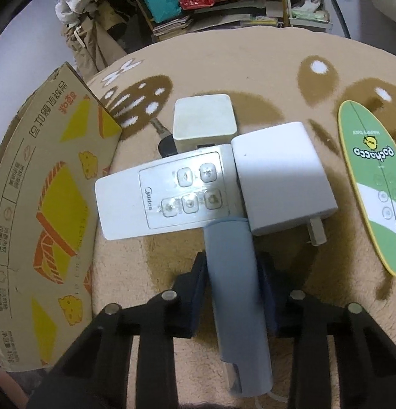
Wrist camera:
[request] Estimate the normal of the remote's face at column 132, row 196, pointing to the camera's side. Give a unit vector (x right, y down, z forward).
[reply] [-0.30, -0.01, -0.95]
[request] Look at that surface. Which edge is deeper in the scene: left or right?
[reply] left
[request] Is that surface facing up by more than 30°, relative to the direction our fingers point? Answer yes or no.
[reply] no
